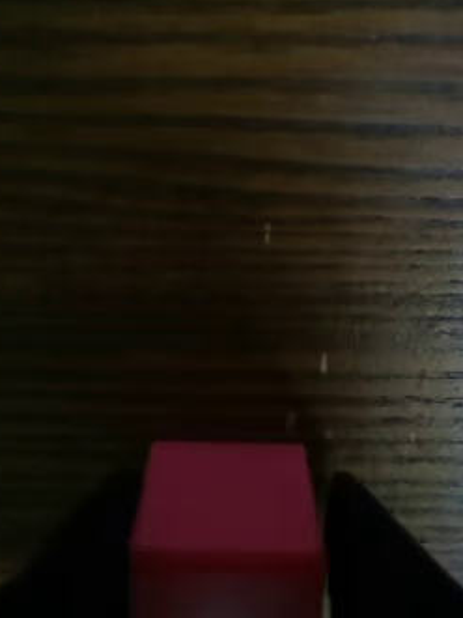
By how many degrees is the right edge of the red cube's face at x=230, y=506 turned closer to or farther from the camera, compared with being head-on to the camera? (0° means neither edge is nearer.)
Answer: 0 degrees
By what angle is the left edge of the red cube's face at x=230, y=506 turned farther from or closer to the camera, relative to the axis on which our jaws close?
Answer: closer by 1 degree
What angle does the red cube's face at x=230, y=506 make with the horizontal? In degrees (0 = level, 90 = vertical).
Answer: 84 degrees
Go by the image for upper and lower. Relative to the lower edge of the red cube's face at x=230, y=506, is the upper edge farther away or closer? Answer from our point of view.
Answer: farther away
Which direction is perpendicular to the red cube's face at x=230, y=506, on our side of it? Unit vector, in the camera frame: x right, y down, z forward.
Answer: x=0.00, y=-0.92, z=-0.38
